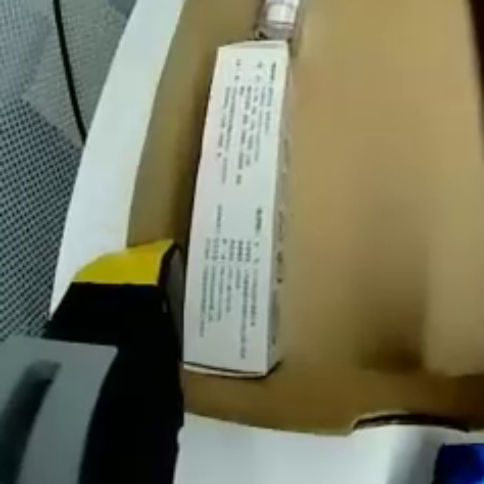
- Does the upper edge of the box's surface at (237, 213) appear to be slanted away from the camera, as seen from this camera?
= Yes
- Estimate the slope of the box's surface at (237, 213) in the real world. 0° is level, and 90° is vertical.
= 1°
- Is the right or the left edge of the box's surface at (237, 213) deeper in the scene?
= The left edge
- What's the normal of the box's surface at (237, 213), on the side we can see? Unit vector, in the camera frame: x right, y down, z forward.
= [-0.25, -0.13, -0.96]
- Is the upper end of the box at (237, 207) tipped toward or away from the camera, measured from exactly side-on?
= Away from the camera
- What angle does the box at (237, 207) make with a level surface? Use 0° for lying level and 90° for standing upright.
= 1°
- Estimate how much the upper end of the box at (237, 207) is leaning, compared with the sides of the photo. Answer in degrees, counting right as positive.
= 4
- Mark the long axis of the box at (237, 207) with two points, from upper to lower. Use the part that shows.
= (254, 39) and (231, 374)
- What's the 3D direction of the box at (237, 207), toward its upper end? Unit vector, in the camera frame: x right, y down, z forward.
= [0.07, -0.99, 0.11]
